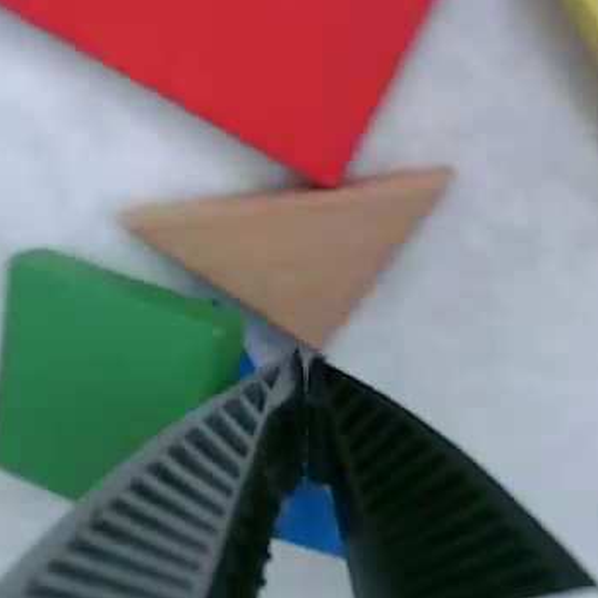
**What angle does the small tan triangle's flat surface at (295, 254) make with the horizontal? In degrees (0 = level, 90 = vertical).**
2°

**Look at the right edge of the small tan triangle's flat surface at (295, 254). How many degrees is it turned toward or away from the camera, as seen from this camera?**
6° toward

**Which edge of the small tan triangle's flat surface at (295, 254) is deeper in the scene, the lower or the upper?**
lower

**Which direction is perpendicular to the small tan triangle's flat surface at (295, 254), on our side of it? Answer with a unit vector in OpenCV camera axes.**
[-0.09, 0.33, -0.94]

